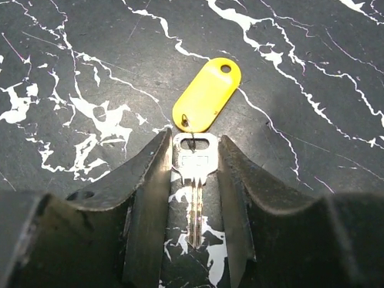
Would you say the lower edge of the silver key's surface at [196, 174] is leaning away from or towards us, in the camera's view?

Towards.

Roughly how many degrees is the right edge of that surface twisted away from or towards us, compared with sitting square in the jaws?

0 degrees.

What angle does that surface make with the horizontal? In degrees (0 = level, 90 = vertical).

1 degree.

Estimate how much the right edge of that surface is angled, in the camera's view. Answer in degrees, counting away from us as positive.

-1

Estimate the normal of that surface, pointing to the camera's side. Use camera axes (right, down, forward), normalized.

x=-0.02, y=-0.24, z=-0.97

